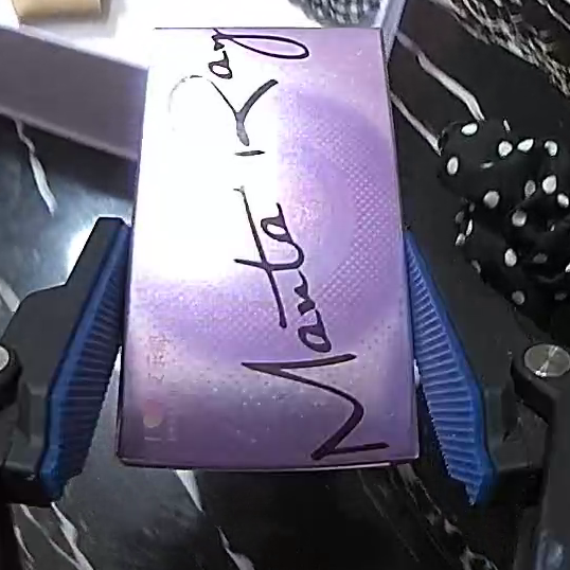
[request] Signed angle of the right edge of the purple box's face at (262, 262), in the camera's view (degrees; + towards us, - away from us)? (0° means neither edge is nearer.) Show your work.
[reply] Normal (right, down, forward): [0.06, -0.24, -0.97]
Result: -2
